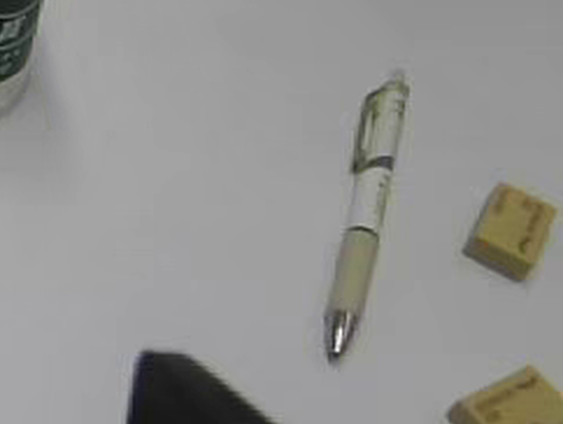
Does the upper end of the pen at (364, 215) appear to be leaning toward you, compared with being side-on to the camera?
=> No.
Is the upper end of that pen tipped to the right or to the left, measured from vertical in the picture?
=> To the right.
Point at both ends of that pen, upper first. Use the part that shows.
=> (391, 70) and (336, 361)
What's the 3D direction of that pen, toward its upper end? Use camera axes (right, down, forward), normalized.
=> [0.18, -0.72, 0.67]
